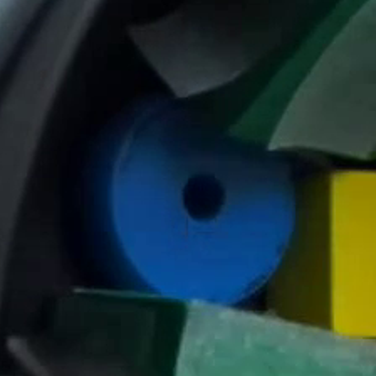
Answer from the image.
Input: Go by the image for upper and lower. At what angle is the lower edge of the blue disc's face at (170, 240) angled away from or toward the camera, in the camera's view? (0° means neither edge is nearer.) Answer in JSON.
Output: {"direction": "toward", "degrees": 2}
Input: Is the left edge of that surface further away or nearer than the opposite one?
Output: Nearer.
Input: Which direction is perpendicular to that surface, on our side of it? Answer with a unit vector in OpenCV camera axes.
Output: [0.49, -0.07, -0.87]
